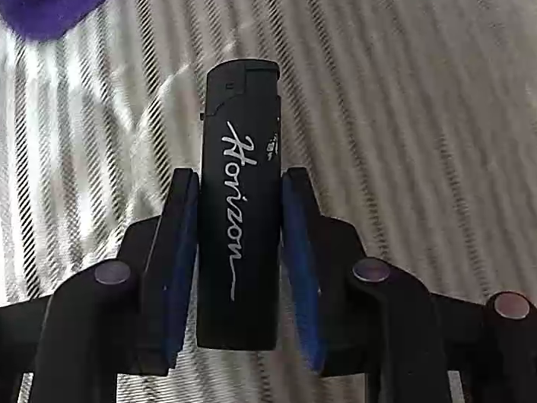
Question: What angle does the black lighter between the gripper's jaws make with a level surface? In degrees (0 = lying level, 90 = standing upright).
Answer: 4°

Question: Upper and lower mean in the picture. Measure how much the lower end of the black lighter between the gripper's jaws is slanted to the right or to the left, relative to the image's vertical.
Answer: 2° left

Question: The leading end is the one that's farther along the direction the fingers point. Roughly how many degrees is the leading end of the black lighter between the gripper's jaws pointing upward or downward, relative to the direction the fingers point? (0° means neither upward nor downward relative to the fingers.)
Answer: 52° up

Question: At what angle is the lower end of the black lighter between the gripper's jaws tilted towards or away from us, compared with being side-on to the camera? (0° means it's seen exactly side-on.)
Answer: 6° towards

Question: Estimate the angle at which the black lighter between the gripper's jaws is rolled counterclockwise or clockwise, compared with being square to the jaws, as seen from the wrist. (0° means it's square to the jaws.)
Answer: 3° CW

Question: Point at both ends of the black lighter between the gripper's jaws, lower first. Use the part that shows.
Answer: (233, 350) and (245, 59)

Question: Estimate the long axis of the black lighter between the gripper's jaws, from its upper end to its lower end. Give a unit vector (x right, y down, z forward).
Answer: (-0.03, 0.99, -0.10)

